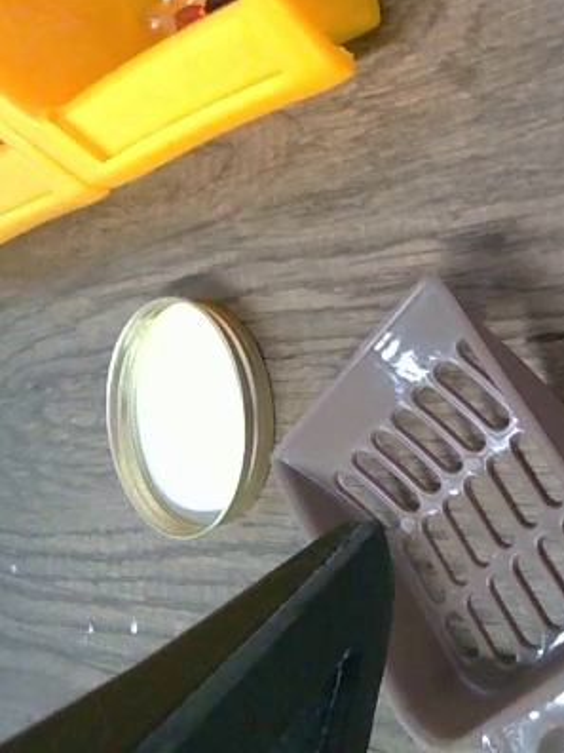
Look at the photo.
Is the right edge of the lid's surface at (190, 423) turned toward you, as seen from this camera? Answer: yes
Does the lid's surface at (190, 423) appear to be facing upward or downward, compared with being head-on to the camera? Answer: downward
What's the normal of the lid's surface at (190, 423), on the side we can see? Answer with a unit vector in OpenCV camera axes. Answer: (-0.79, 0.11, -0.60)
